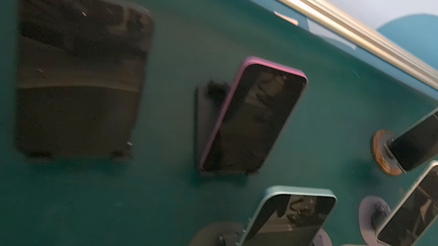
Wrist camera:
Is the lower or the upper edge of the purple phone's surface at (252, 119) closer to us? the upper edge
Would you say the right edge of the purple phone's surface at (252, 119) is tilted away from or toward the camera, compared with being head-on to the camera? away from the camera
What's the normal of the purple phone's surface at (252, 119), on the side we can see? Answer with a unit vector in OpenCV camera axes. x=0.10, y=0.68, z=-0.72
